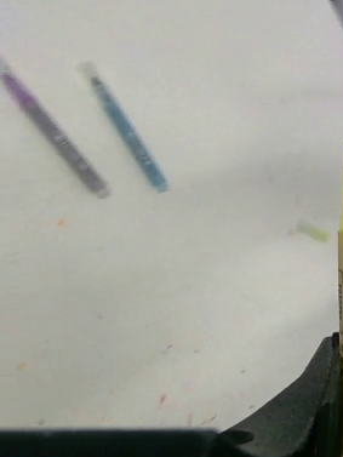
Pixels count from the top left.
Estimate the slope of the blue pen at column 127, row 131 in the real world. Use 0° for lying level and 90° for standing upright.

4 degrees

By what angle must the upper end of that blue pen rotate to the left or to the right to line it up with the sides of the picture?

turn it to the right by 32 degrees

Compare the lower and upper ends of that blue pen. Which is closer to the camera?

the lower end

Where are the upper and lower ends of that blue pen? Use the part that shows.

column 84, row 63 and column 164, row 190

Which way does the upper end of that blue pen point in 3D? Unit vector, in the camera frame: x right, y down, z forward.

[-0.48, -0.84, 0.26]

